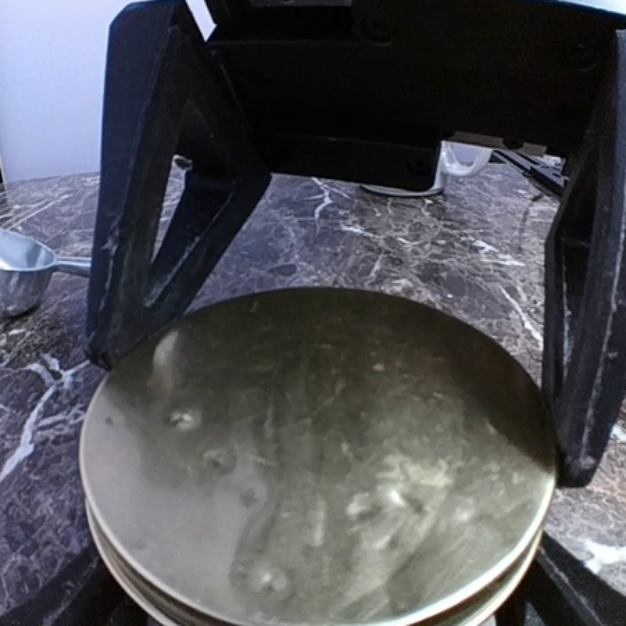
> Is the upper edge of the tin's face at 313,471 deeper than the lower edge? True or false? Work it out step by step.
Normal (right, down, forward): [-0.03, -0.81, -0.59]
Result: true
